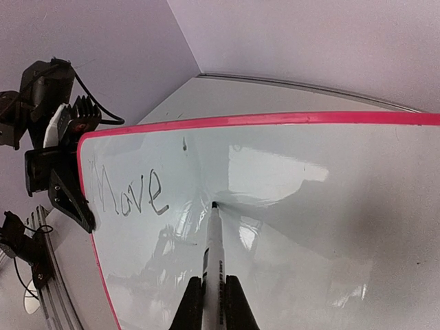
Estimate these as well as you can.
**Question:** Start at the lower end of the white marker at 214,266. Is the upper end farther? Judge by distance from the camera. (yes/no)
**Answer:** Yes

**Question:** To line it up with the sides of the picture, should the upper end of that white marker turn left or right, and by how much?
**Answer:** Turn it 1° left

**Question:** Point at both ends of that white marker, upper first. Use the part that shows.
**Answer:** 214,202 and 213,329

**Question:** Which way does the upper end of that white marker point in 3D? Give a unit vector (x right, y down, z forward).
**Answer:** [-0.01, -0.41, 0.91]

